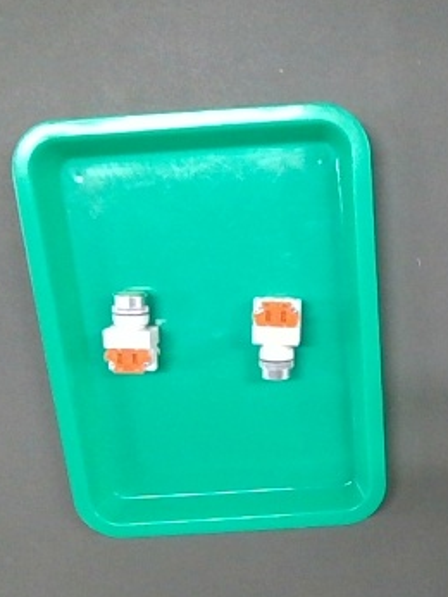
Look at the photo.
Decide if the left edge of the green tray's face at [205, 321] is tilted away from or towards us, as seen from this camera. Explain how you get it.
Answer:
Normal (right, down, forward): (-0.16, 0.12, -0.98)
Result: away
